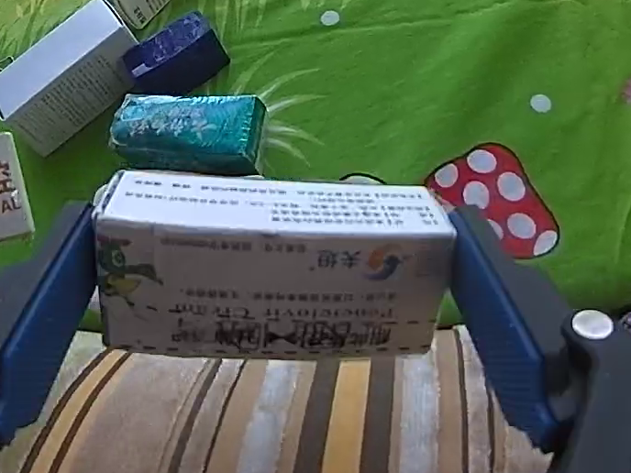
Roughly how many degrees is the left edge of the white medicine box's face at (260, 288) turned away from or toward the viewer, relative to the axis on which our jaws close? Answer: toward by 3°
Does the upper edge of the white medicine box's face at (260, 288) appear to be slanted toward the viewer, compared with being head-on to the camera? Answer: yes
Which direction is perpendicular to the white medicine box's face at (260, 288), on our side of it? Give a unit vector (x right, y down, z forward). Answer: (0.11, 0.46, -0.88)
